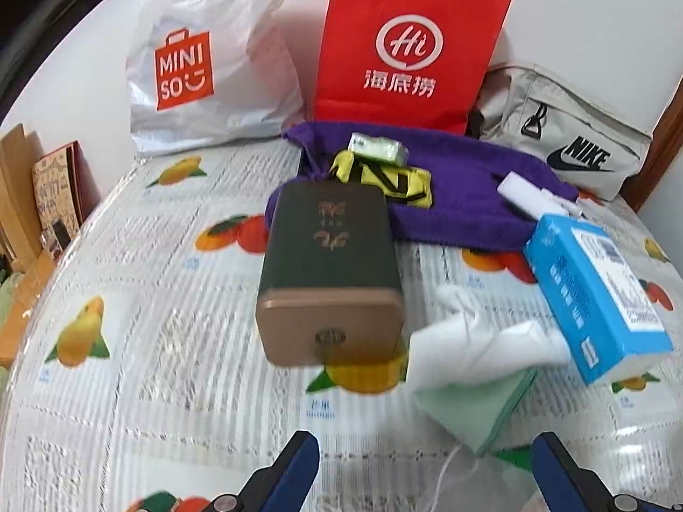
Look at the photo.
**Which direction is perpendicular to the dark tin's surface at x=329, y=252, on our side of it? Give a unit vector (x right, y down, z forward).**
(0.05, -0.73, -0.68)

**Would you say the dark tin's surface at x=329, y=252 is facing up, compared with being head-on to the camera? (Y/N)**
Y

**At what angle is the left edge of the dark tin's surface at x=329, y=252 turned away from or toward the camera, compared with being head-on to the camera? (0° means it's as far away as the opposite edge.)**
toward by 2°

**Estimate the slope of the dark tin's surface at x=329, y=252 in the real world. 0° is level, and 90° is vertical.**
1°

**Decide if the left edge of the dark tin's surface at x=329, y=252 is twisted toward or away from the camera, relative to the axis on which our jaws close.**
toward

